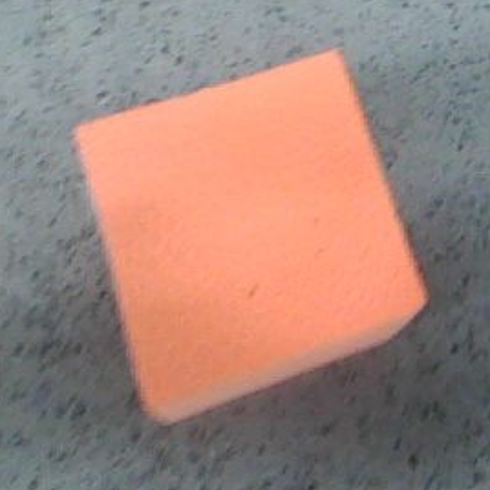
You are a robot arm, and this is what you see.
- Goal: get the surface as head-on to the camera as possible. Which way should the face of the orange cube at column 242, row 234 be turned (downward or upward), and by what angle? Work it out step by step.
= Normal (right, down, forward): [0.01, -0.23, -0.97]
Result: turn it downward by 14°
